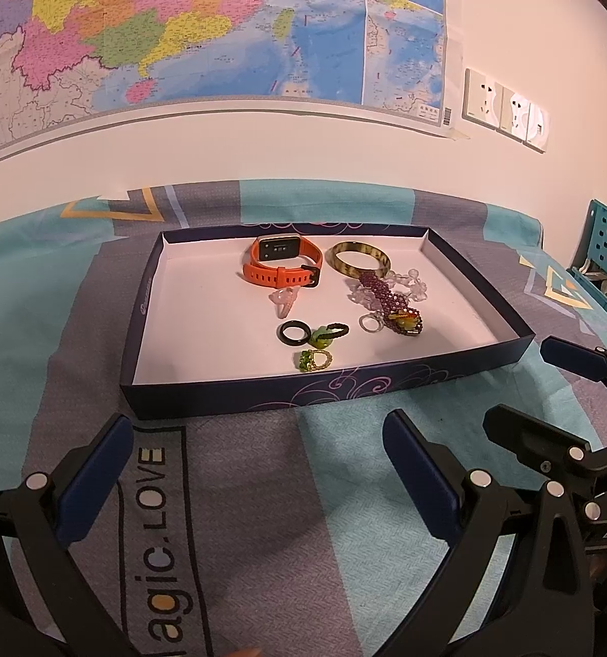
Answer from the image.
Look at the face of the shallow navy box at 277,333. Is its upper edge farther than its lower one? Yep.
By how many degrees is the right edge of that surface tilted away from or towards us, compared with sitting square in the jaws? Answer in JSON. {"direction": "none", "degrees": 0}
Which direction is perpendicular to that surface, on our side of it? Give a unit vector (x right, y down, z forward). x=0.12, y=-0.73, z=-0.67
